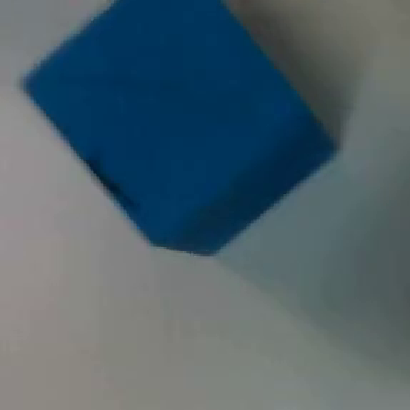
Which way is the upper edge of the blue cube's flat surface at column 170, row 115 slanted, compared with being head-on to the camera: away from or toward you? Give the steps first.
Normal (right, down, forward): (-0.27, -0.14, -0.95)
Result: Away
